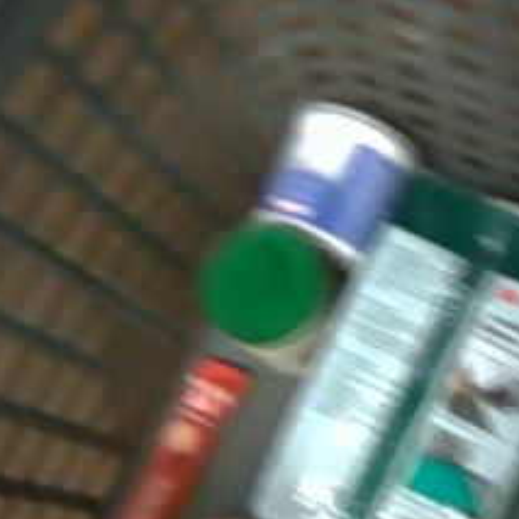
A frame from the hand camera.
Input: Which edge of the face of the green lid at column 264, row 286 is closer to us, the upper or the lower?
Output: lower
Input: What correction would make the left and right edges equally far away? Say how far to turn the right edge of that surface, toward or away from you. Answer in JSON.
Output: {"turn": "away", "degrees": 17}
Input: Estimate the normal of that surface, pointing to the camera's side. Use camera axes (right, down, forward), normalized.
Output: [-0.29, -0.25, -0.92]
